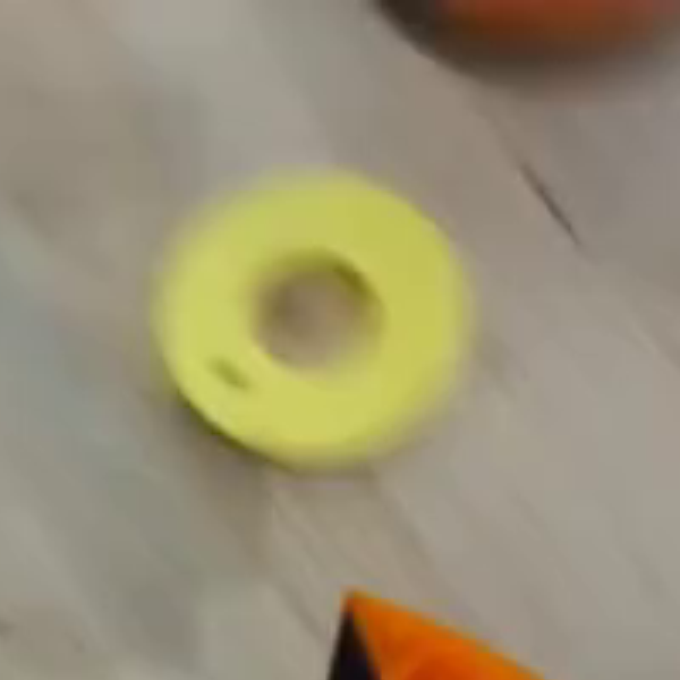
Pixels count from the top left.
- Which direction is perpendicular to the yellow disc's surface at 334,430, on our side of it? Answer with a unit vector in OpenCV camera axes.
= (0.17, -0.32, -0.93)
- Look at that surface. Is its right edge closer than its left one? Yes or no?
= No
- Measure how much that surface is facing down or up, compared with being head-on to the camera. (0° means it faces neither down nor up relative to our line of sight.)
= 15 deg up
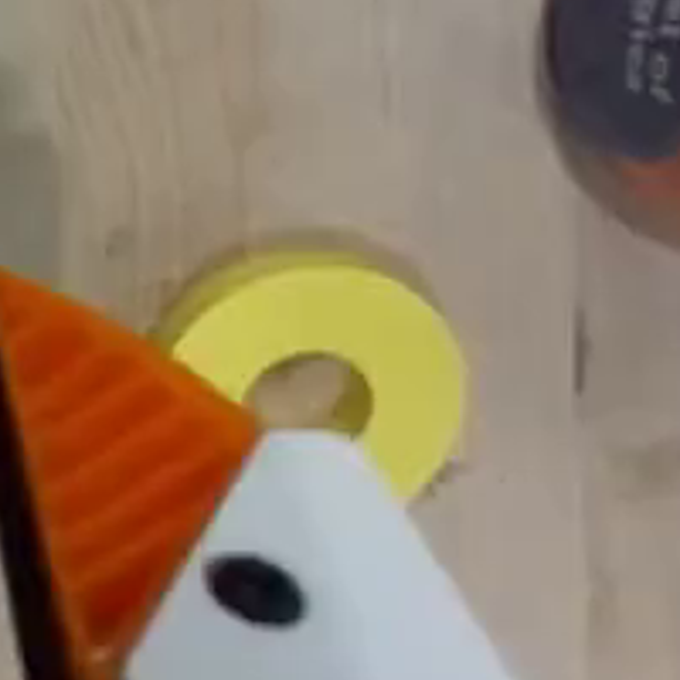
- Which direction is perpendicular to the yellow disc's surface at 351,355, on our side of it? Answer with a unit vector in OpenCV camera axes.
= (0.39, 0.37, -0.85)
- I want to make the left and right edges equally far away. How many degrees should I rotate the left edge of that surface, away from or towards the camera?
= Turn it 25 deg away from the camera
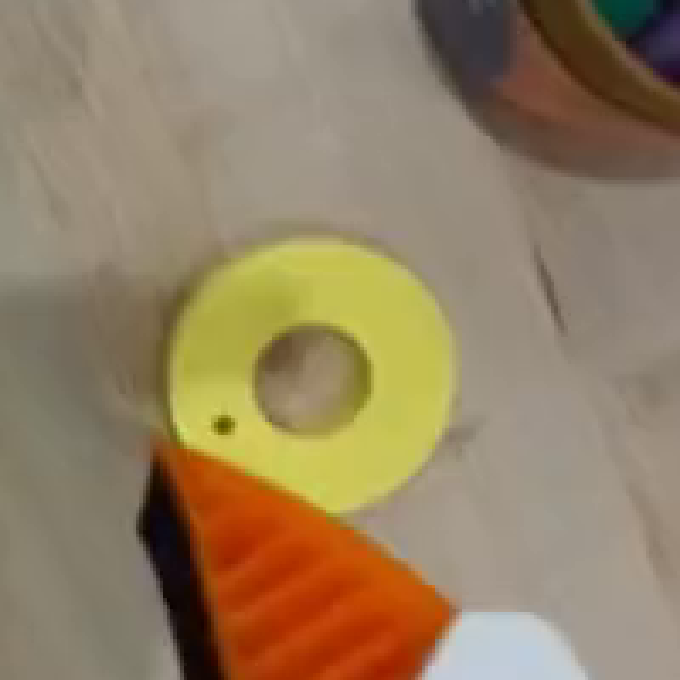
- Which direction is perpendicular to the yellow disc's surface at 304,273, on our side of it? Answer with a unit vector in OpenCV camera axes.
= (0.34, 0.04, -0.94)
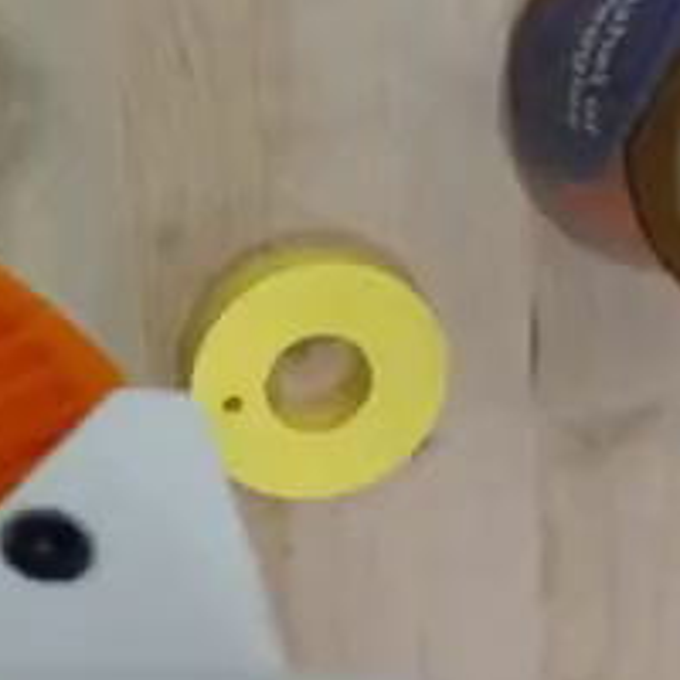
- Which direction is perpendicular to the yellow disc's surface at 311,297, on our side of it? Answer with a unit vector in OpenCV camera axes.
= (0.39, 0.36, -0.85)
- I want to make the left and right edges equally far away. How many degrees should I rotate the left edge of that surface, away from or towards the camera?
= Turn it 23 deg away from the camera
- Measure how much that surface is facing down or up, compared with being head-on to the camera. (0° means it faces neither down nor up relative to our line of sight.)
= 21 deg down
